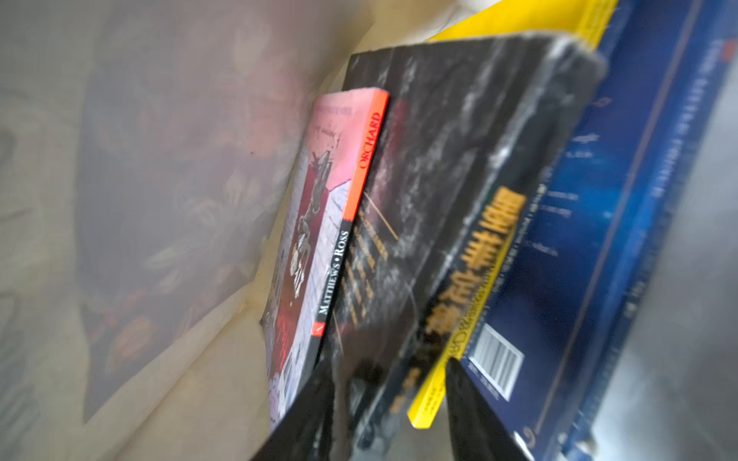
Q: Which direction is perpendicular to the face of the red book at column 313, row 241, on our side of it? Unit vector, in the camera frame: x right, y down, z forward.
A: (-0.86, -0.14, -0.50)
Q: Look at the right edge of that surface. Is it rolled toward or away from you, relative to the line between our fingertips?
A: Toward.
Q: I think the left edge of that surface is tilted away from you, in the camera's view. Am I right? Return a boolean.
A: True
